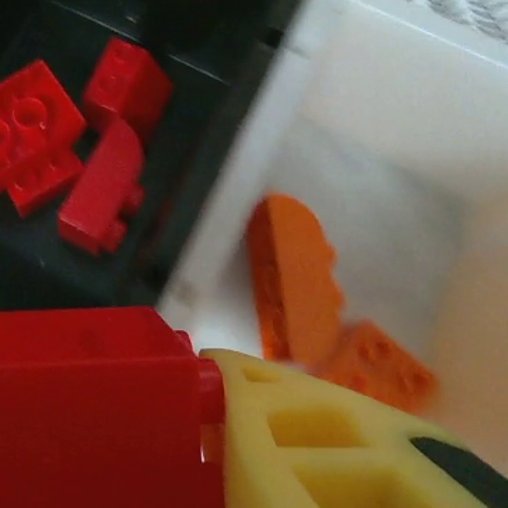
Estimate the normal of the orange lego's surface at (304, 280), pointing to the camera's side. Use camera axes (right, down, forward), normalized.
[0.28, -0.15, -0.95]
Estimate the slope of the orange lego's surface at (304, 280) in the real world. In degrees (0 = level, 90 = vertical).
2°.
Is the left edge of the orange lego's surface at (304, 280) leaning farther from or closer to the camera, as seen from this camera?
Closer.
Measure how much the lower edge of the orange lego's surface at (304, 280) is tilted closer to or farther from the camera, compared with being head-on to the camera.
6° closer.
